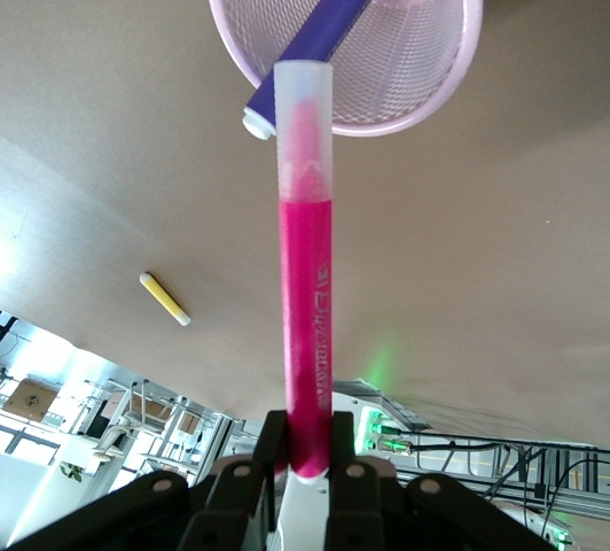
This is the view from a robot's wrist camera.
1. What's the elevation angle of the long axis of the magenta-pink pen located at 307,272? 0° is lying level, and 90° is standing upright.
40 degrees
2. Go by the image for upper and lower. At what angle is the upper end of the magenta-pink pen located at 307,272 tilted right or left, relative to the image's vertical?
0 degrees
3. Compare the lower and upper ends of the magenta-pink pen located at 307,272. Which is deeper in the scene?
the lower end
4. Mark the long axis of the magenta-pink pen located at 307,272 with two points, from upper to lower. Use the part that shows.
305,61 and 309,481
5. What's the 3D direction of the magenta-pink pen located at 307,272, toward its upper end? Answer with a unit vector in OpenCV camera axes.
(-0.01, -0.96, -0.29)
